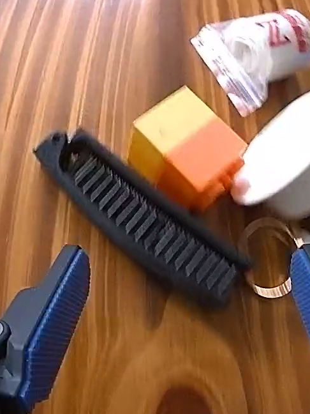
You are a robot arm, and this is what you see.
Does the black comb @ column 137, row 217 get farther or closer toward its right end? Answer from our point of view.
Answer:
closer
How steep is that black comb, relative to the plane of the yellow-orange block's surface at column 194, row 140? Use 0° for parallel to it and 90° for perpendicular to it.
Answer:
3°
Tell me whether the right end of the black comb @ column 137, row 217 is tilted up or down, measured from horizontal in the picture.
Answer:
down
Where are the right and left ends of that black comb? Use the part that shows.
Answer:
column 233, row 294 and column 45, row 136
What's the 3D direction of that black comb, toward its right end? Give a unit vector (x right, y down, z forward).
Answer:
[0.77, 0.63, -0.14]
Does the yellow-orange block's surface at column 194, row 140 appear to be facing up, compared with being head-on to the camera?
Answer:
yes
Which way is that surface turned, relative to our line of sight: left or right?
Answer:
right
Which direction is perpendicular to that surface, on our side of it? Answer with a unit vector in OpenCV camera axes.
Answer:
[0.15, -0.31, -0.94]
